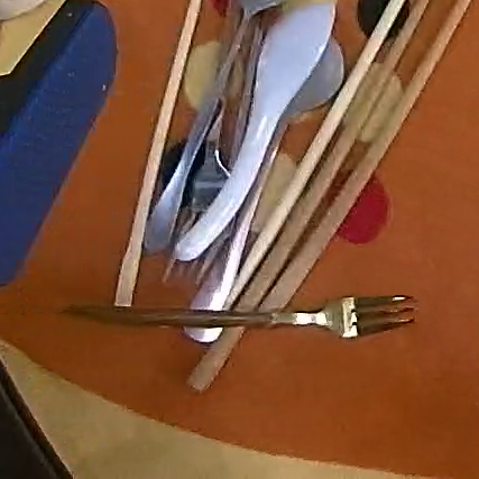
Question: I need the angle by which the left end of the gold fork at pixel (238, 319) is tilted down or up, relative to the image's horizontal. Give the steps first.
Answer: Ends: left (61, 307); right (415, 310)
Result: 0°

